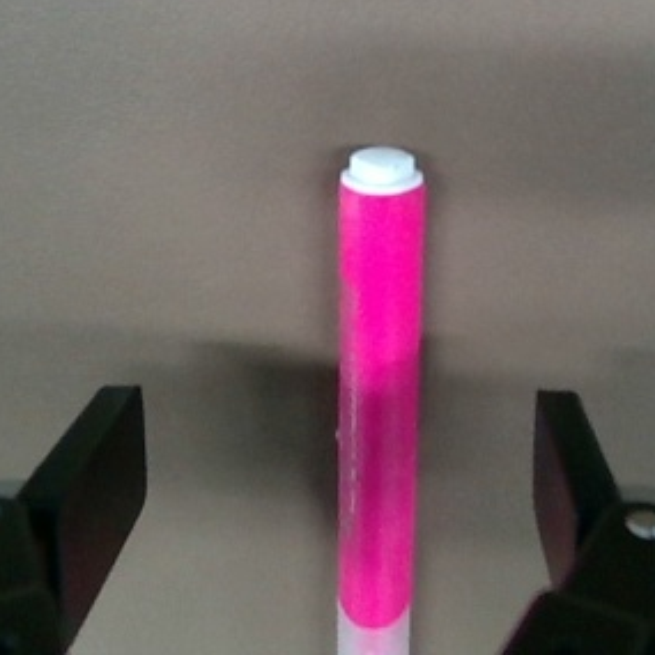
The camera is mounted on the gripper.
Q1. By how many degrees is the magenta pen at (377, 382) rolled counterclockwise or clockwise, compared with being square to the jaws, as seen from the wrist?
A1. 2 degrees CW

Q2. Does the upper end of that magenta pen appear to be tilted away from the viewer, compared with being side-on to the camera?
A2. No

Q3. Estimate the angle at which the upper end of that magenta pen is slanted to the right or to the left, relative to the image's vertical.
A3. 1 degree right

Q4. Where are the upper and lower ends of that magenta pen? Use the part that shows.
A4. (382, 148) and (371, 653)

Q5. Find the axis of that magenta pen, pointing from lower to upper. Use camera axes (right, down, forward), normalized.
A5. [0.00, -0.90, -0.44]

